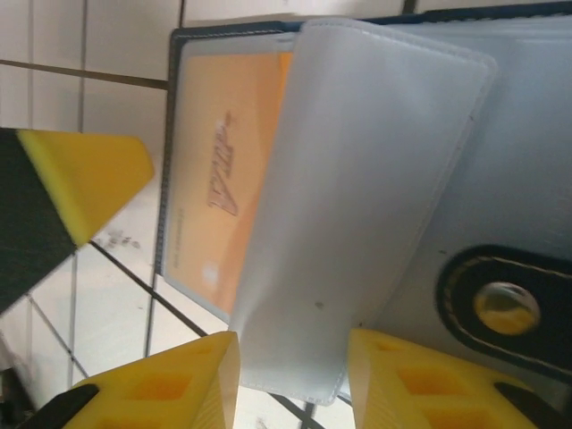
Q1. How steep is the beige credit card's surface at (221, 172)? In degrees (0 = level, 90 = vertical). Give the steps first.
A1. Normal (right, down, forward): x=-0.65, y=0.05, z=-0.76
Up: x=-0.67, y=0.07, z=-0.74
Result: 1 degree.

